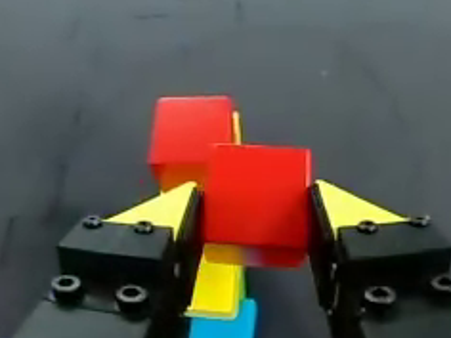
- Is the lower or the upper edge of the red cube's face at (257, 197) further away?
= The upper edge
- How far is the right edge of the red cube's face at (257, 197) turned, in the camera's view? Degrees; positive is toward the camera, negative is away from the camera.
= 1
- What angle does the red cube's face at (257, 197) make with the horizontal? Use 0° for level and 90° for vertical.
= 3°
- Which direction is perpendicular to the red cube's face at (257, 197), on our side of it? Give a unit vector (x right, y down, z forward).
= [-0.07, -0.43, -0.90]
